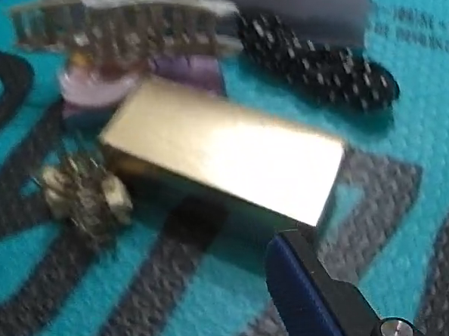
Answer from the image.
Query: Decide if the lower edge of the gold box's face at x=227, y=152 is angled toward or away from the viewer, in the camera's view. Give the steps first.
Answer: Normal (right, down, forward): [-0.07, -0.52, -0.85]
Result: toward the viewer
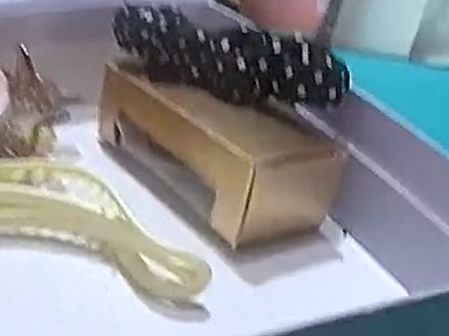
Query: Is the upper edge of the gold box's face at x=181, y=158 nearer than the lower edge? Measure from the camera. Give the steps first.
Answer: Normal (right, down, forward): [-0.78, 0.13, -0.62]
Result: yes
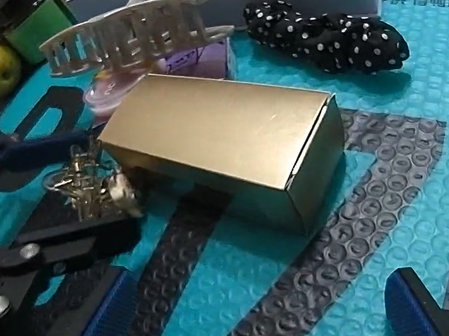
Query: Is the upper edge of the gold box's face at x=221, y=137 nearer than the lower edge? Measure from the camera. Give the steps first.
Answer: Normal (right, down, forward): [-0.40, -0.51, -0.76]
Result: no
